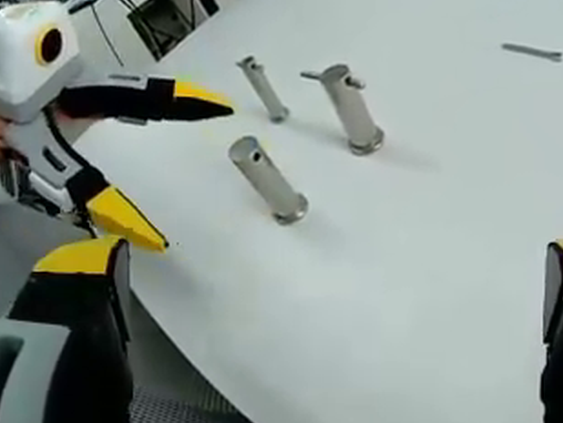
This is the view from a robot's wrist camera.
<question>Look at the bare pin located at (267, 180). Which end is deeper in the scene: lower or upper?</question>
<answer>the lower end</answer>
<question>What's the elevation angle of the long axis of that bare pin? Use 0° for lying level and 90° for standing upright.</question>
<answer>88 degrees</answer>
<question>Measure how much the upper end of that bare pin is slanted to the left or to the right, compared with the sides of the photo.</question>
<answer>to the left by 40 degrees</answer>
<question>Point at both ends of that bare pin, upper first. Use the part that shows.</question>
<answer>(235, 140) and (300, 218)</answer>
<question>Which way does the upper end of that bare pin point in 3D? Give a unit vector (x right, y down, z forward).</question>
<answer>x=-0.47, y=-0.54, z=-0.70</answer>
